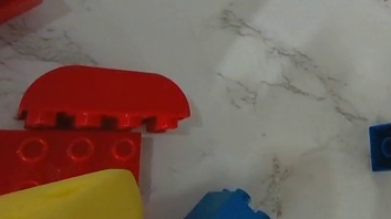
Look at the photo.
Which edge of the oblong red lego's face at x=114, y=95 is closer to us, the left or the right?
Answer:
the left edge
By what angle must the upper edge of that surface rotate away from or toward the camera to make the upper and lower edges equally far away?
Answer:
turn it 8 deg toward the camera
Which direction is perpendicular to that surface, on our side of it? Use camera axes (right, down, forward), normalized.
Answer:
[0.34, -0.11, -0.94]
